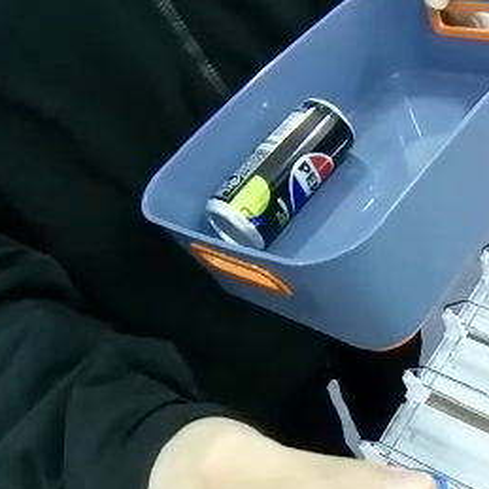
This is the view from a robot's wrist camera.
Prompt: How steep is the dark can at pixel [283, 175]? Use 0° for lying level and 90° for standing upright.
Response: 2°.

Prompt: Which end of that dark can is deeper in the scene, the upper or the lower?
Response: Upper.

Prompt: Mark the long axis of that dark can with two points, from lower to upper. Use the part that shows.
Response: [225, 238] and [343, 113]

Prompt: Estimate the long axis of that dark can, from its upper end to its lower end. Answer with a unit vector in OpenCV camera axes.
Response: (-0.62, 0.72, -0.30)

